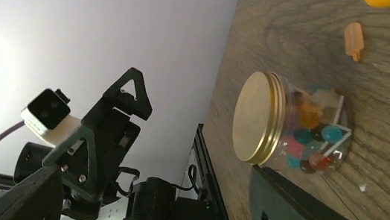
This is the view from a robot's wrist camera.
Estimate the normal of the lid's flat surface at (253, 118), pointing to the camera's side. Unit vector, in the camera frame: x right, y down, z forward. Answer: x=-0.96, y=-0.20, z=-0.19
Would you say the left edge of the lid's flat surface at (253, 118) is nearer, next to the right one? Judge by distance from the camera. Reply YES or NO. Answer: NO
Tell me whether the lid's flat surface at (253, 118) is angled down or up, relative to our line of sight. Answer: up
